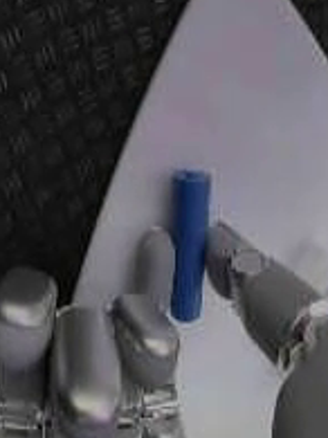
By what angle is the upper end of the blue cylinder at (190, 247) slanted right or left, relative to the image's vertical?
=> right by 1°
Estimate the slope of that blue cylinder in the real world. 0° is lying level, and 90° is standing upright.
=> 6°
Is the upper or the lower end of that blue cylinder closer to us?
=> the upper end
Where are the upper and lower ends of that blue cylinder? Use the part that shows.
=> (192, 171) and (188, 322)
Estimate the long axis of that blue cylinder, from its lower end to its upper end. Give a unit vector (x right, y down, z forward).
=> x=-0.02, y=-0.90, z=-0.44
